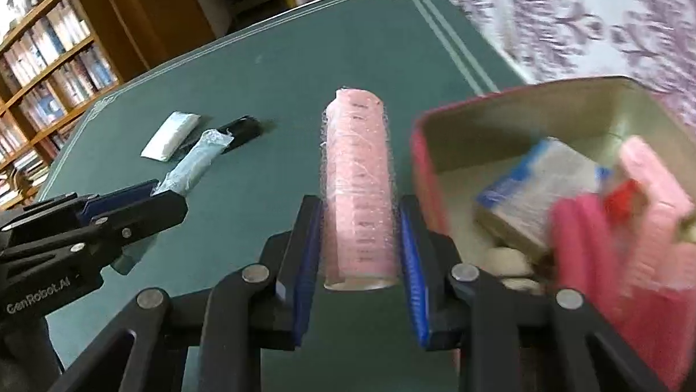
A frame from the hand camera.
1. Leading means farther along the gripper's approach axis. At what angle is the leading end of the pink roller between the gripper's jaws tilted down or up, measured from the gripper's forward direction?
Up by 38 degrees.
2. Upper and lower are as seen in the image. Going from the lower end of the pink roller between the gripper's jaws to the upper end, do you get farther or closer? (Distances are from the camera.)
Farther.
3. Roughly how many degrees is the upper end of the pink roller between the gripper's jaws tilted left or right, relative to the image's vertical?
Left by 2 degrees.
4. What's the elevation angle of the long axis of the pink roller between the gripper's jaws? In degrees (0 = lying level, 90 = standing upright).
13 degrees.
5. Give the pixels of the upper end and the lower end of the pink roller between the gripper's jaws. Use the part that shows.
(354,88) and (361,289)
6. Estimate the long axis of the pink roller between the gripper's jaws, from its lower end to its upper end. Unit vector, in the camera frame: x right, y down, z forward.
x=-0.01, y=-0.91, z=0.41
